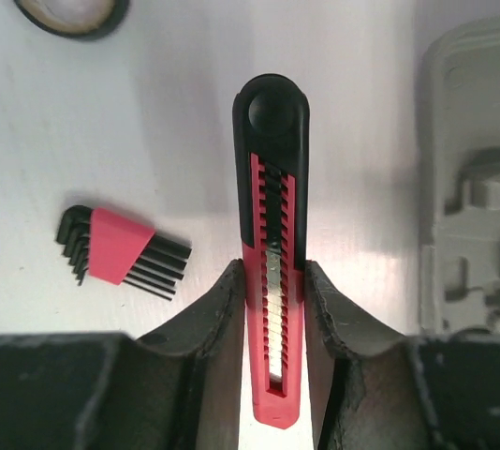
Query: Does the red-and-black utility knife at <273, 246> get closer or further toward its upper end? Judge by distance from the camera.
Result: closer
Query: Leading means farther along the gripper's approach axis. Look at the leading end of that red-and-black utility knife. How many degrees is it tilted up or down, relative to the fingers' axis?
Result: up by 66°
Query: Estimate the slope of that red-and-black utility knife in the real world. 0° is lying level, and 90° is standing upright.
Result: 7°
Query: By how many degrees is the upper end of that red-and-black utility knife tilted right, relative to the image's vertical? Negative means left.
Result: -2
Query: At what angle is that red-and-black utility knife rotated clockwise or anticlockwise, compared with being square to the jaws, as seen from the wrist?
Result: anticlockwise by 1°
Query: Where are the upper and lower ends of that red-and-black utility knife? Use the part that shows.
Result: <267, 74> and <280, 428>
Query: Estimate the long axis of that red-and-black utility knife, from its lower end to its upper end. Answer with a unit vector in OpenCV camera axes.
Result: [-0.06, -0.90, -0.43]
